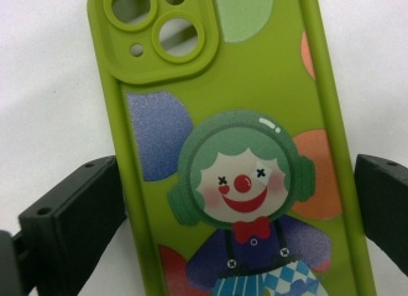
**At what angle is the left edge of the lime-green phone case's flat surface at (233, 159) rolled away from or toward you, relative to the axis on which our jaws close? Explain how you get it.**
Normal (right, down, forward): x=-0.02, y=-0.01, z=-1.00
Line between the fingertips: x=1.00, y=0.00, z=-0.04
Result: 1° toward me.

